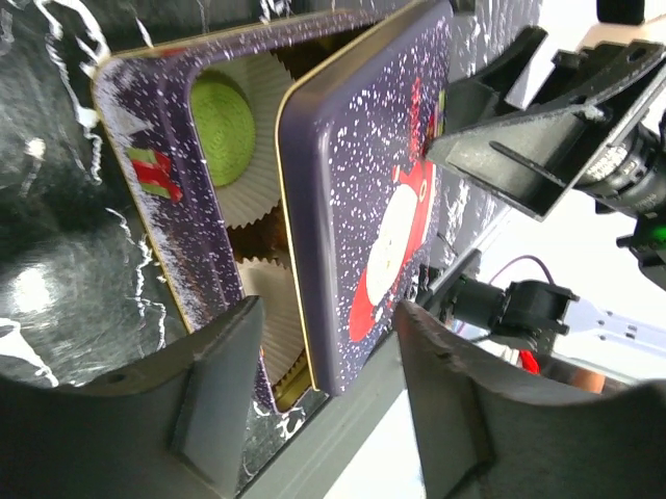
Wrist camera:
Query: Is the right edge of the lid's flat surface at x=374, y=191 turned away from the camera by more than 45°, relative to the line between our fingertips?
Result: Yep.
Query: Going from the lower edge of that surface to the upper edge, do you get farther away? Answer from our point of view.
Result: Nope.
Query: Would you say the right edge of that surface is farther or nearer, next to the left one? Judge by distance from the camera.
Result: Farther.
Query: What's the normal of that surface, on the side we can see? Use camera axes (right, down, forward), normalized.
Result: [0.87, 0.24, -0.43]
